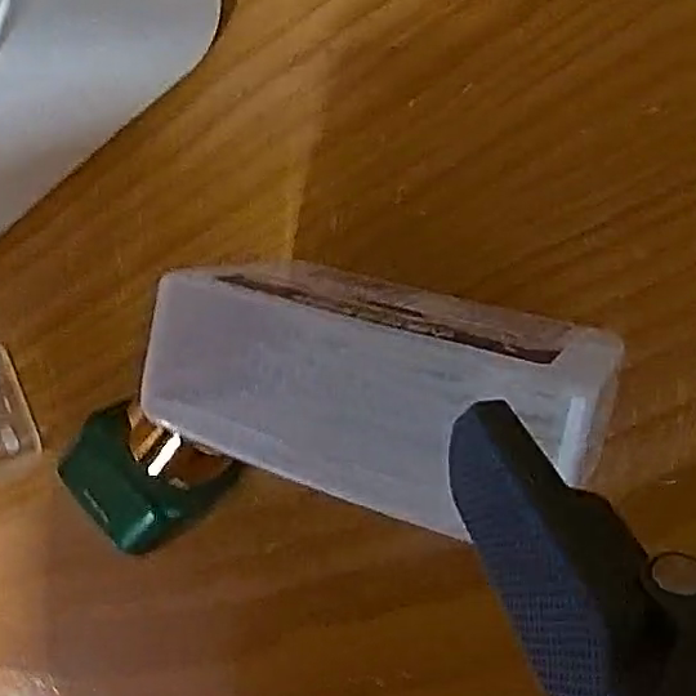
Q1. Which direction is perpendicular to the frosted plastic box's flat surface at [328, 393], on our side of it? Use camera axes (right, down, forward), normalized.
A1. (-0.39, 0.07, -0.92)

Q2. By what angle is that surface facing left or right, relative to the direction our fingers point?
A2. 36° left

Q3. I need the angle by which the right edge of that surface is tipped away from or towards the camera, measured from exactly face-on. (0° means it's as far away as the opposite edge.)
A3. 24° towards

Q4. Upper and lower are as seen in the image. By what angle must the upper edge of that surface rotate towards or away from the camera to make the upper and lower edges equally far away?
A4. turn it 7° away from the camera

